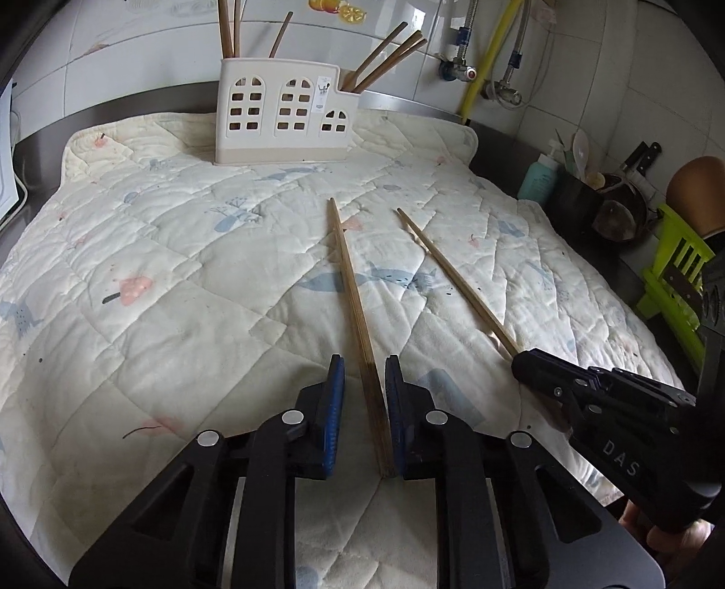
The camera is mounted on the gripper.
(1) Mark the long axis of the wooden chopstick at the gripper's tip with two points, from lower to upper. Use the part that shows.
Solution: (392, 476) and (333, 197)
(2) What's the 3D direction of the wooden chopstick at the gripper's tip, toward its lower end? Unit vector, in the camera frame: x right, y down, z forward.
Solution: (0.17, 0.69, -0.70)
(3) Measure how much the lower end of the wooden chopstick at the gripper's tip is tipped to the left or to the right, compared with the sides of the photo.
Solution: 12 degrees to the right
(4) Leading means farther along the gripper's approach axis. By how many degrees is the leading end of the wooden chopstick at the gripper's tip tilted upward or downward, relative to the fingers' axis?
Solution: 29 degrees upward
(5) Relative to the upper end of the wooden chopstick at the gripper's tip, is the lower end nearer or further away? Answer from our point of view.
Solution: nearer
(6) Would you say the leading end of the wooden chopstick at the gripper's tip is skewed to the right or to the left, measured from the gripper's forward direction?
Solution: to the left
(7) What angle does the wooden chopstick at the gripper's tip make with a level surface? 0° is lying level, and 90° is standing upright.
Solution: 0 degrees
